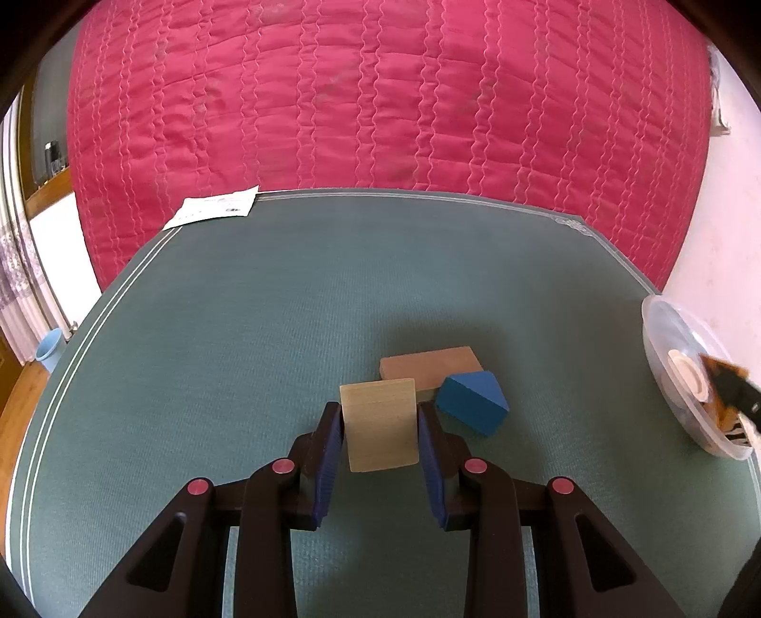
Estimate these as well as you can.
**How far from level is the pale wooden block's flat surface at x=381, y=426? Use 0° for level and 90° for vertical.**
48 deg

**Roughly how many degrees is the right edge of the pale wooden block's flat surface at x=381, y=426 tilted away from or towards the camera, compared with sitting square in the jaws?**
away by 4 deg

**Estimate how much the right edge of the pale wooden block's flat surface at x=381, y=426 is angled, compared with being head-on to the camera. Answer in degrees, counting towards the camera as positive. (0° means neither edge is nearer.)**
-5

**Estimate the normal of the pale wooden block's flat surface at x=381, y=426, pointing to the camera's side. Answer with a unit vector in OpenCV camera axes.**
x=0.08, y=-0.03, z=-1.00

